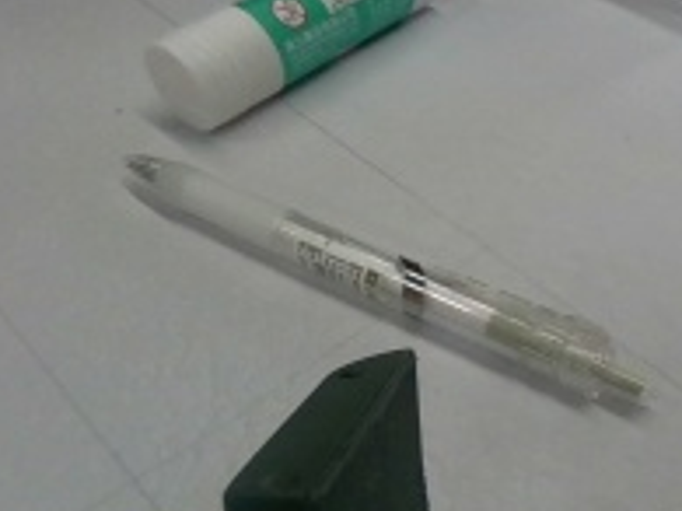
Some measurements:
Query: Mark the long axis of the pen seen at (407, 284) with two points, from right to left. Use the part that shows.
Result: (647, 383) and (124, 167)
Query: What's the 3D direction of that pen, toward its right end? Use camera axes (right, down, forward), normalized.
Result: x=0.77, y=0.32, z=-0.56
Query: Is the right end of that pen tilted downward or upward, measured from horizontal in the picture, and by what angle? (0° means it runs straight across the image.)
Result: 22° down.
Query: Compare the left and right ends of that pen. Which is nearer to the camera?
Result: Right.
